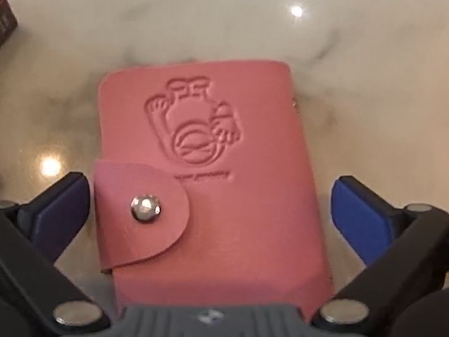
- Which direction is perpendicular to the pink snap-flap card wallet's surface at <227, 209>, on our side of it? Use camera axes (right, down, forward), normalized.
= [0.09, -0.29, -0.95]
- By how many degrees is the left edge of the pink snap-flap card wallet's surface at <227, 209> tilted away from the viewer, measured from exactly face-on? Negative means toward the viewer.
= -6
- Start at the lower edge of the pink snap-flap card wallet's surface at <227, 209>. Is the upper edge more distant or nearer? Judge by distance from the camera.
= More distant.
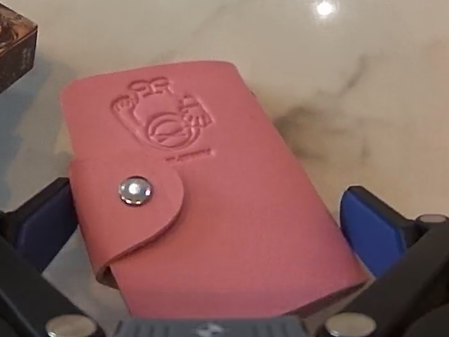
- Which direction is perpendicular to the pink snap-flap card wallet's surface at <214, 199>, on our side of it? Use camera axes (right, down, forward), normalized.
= [0.09, -0.54, -0.84]
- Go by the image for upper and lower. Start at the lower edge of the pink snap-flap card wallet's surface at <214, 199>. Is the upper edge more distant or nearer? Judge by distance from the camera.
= More distant.
